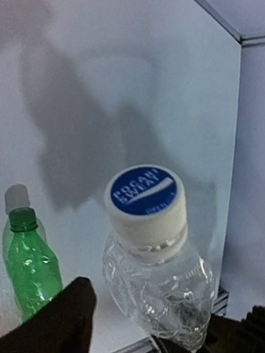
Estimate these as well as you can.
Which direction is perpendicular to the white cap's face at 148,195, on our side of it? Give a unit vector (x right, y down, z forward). x=-0.17, y=-0.63, z=-0.75
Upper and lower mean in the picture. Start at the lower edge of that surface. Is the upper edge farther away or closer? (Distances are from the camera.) Farther away.
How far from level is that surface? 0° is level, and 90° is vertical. 69 degrees.
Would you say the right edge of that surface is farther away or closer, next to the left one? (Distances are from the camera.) Closer.
